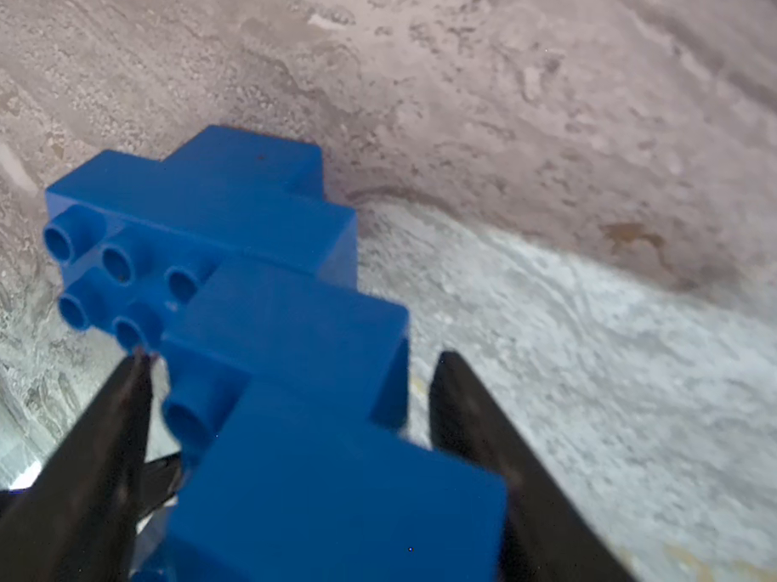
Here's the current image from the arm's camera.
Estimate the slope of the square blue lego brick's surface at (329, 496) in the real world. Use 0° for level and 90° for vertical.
87°.

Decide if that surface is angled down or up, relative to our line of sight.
Up.

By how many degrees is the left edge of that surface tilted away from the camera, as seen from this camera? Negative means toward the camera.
-1

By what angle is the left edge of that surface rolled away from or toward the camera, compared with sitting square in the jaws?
Away from the camera by 2°.

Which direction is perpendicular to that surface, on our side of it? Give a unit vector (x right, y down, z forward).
(0.07, -0.72, -0.69)

